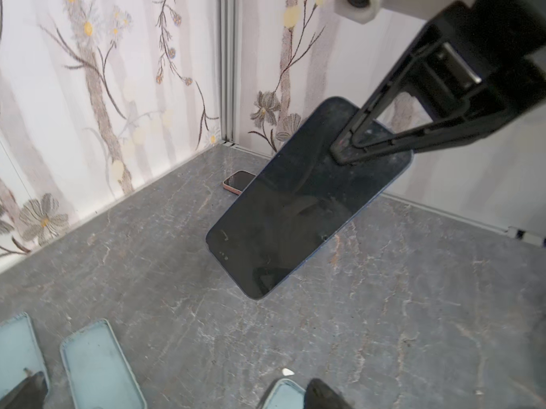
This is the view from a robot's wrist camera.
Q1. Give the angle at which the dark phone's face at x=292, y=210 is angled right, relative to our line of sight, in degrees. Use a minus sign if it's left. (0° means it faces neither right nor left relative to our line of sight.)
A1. -3

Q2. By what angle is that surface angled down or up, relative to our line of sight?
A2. 4 degrees up

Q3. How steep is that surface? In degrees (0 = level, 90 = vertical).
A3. 51 degrees

